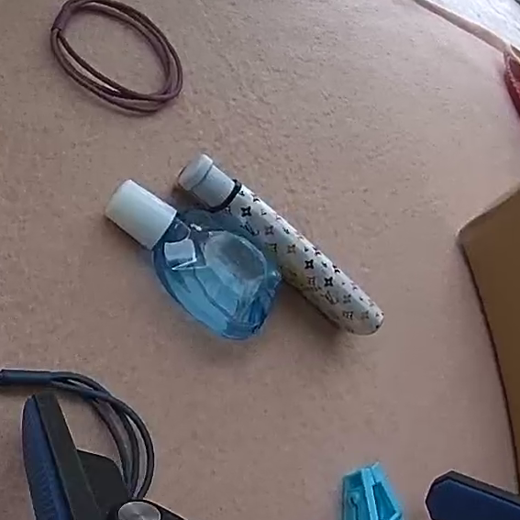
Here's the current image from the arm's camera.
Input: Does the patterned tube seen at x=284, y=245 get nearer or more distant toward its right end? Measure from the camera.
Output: More distant.
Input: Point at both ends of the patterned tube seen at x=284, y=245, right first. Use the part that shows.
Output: x=374, y=334 and x=188, y=162
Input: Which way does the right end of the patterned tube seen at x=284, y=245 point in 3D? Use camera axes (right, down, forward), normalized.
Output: (0.71, 0.60, 0.36)
